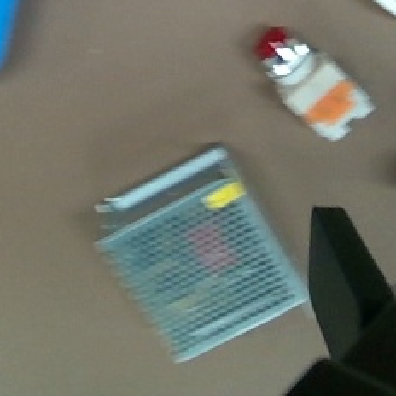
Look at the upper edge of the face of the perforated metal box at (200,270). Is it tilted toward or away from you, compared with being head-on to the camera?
Toward.

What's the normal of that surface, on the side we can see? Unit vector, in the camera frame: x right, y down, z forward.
(0.07, 0.52, -0.85)

